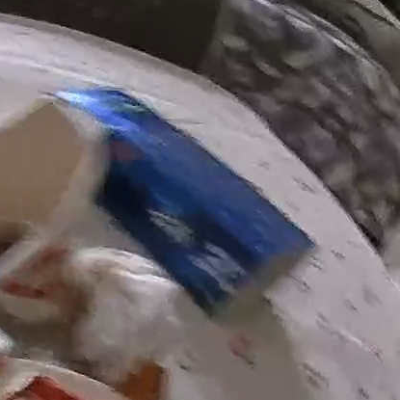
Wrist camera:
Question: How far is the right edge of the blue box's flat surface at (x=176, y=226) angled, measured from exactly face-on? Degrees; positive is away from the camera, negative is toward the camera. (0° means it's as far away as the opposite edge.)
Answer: -25

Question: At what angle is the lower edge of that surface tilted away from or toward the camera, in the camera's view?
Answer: 1 degree toward

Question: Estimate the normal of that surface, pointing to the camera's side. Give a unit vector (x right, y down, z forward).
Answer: [-0.38, -0.06, -0.92]

